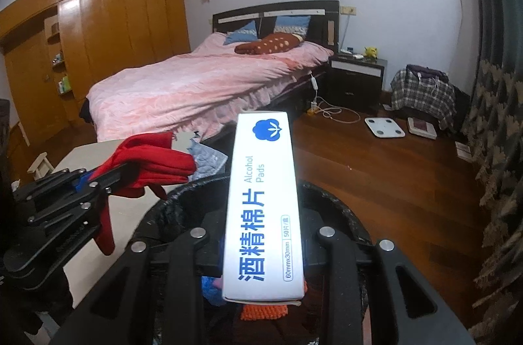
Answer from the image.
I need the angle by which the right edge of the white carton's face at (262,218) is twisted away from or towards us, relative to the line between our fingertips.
2 degrees towards.
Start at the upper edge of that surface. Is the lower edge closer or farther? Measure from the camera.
Closer.
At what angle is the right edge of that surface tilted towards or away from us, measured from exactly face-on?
2 degrees towards.
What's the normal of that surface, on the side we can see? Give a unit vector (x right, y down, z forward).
x=-0.03, y=-0.53, z=-0.85
